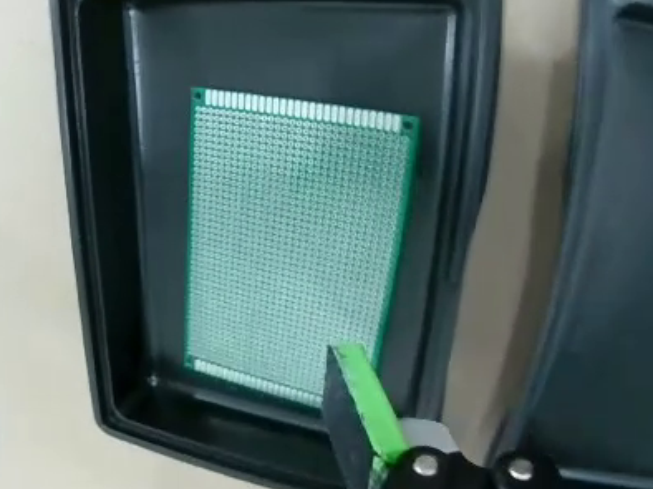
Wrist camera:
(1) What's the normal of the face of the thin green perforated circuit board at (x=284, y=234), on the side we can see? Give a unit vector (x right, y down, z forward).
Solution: (-0.27, 0.38, -0.89)
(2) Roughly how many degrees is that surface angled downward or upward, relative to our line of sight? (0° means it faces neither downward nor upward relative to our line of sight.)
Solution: 22° downward
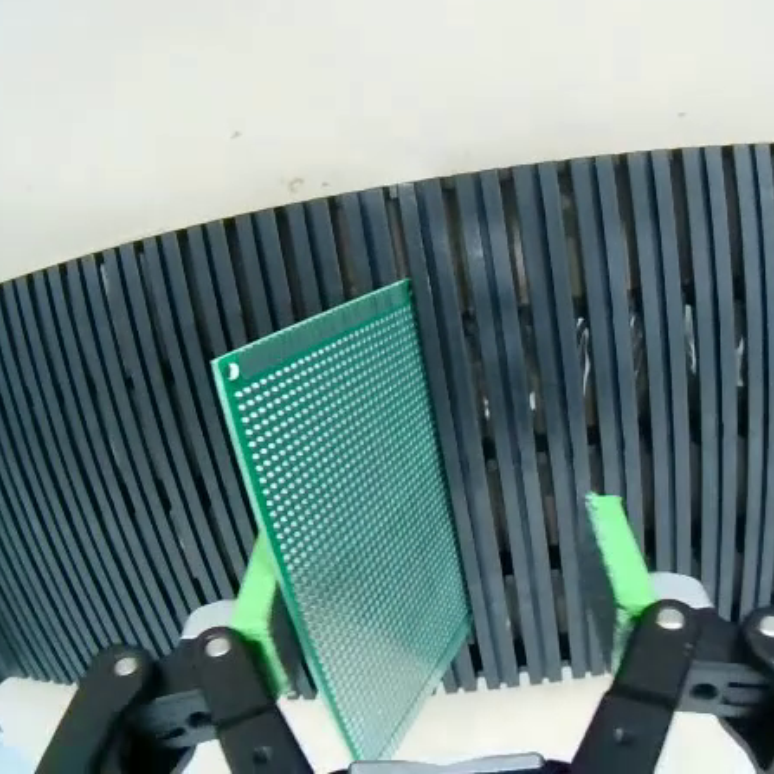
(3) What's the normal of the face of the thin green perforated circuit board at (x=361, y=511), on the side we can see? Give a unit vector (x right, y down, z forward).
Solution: (0.85, -0.02, -0.53)
